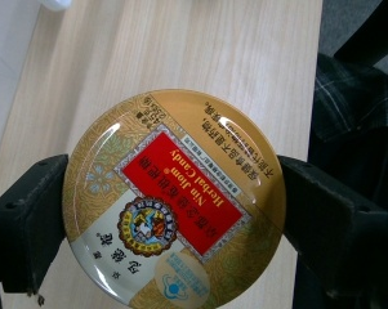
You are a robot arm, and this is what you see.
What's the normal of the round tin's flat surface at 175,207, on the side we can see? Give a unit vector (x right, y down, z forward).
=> [0.20, -0.05, -0.98]
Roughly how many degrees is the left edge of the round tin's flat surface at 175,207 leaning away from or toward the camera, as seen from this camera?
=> 8 degrees toward
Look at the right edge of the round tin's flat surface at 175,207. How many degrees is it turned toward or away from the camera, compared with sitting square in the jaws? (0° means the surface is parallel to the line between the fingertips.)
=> 2 degrees away
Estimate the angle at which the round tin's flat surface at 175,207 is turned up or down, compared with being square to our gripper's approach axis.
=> 20 degrees up
